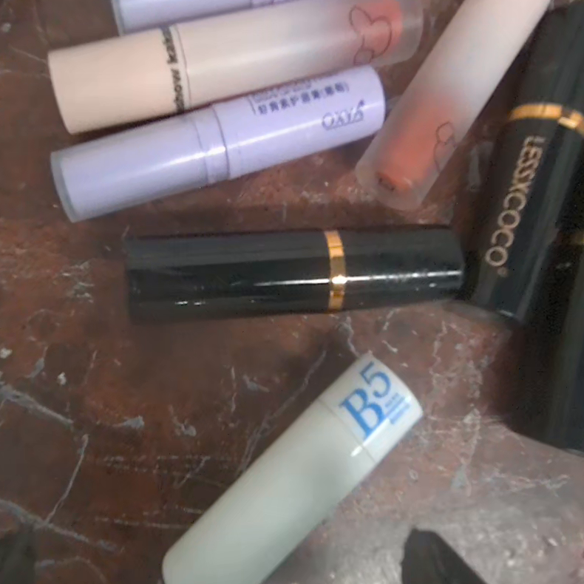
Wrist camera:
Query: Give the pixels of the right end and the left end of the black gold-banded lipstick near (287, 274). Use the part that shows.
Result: (464, 263) and (126, 284)
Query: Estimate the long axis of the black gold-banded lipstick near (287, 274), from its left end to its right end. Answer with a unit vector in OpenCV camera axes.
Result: [0.98, -0.06, 0.21]
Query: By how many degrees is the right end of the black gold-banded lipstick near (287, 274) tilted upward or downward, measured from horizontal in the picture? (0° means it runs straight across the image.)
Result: 4° up
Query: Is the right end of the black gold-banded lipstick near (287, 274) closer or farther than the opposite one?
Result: farther
